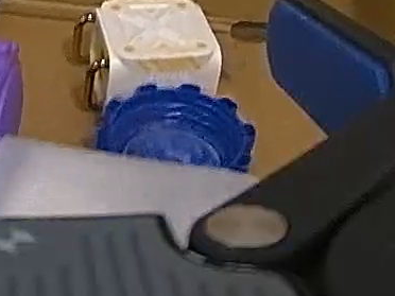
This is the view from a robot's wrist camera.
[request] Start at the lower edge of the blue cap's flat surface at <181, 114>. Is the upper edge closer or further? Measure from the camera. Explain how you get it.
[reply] Normal (right, down, forward): x=0.13, y=-0.78, z=-0.61
Result: Further.
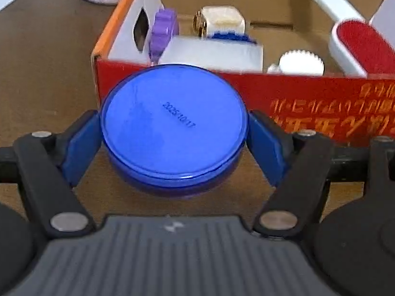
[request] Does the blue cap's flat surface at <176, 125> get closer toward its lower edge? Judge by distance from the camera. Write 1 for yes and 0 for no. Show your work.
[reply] Normal (right, down, forward): x=0.05, y=-0.54, z=-0.84
Result: 1
